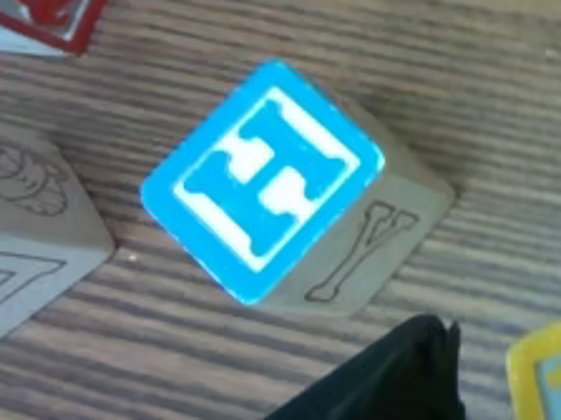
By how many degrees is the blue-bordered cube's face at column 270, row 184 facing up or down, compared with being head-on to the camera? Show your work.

Normal (right, down, forward): x=-0.51, y=-0.21, z=-0.83
Result: 16° up

